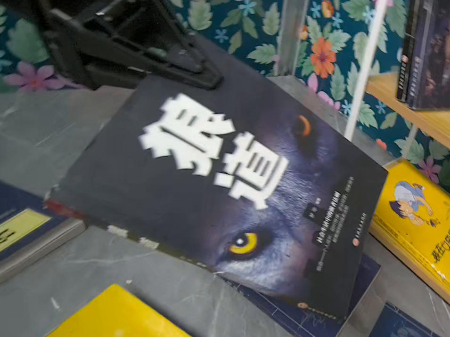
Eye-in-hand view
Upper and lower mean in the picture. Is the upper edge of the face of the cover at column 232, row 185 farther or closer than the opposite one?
farther
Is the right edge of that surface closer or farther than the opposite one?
farther
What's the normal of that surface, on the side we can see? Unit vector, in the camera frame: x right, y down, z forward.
[0.20, -0.24, -0.95]
